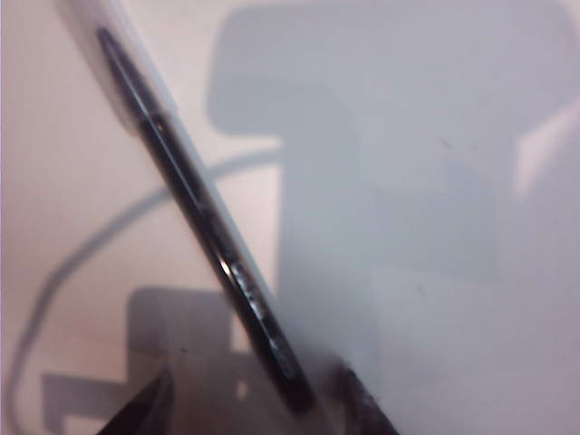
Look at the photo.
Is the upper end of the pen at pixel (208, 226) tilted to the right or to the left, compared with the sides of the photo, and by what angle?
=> 29° to the left
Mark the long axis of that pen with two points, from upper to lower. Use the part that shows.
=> (99, 28) and (307, 409)
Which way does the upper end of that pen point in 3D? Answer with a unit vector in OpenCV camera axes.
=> [-0.47, -0.88, -0.07]
